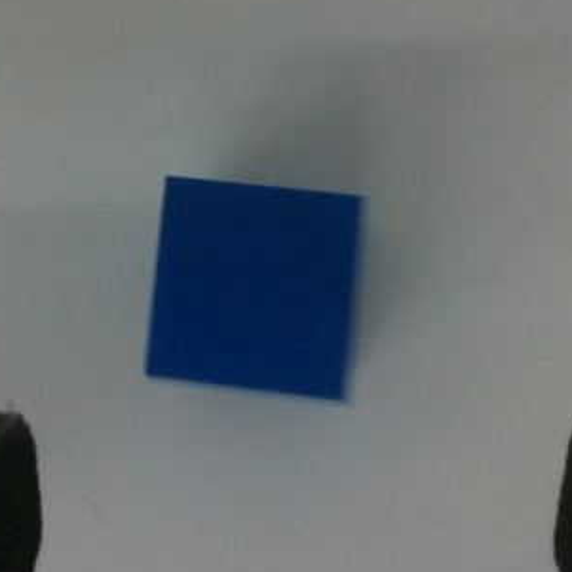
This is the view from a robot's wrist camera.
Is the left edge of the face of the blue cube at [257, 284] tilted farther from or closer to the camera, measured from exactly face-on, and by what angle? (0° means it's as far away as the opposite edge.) 6 deg farther
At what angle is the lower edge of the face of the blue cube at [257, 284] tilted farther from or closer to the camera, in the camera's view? 2 deg closer
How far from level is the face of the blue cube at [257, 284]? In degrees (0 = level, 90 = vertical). 1 deg
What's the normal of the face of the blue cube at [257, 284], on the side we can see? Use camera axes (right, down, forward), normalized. [-0.07, -0.04, -1.00]
